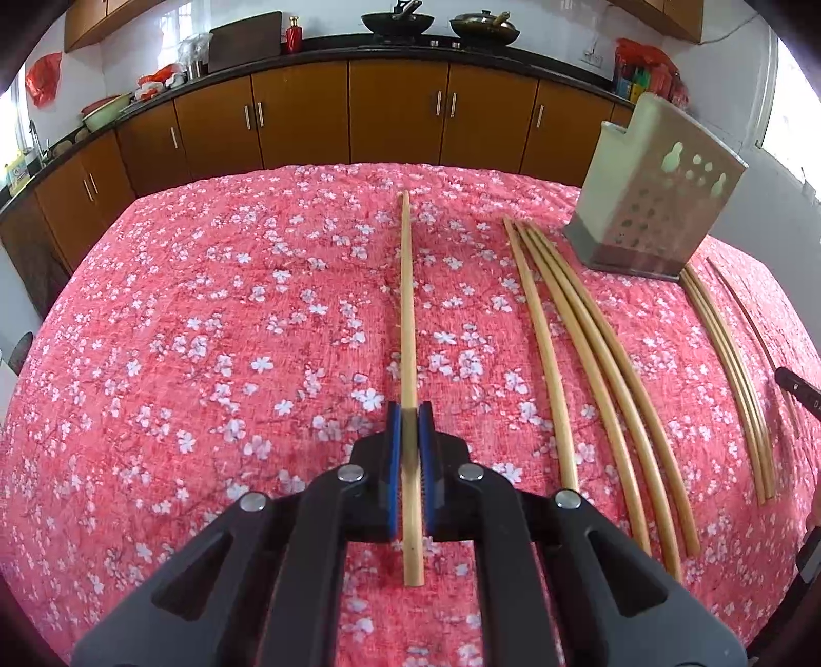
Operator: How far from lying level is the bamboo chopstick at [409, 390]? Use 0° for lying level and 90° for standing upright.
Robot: 1°
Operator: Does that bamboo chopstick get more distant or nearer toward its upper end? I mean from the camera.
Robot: more distant
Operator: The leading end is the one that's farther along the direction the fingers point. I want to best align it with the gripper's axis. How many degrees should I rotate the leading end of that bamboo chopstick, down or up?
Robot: turn it 36° down
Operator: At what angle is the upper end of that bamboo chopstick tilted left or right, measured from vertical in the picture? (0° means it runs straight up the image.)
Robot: 1° left
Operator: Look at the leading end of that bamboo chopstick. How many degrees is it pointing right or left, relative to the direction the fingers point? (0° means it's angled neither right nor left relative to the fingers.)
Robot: 1° left
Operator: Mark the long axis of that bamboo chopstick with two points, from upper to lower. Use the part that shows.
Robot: [405, 191] and [413, 586]
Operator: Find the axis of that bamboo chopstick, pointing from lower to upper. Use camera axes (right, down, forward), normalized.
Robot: (-0.02, -0.78, 0.63)
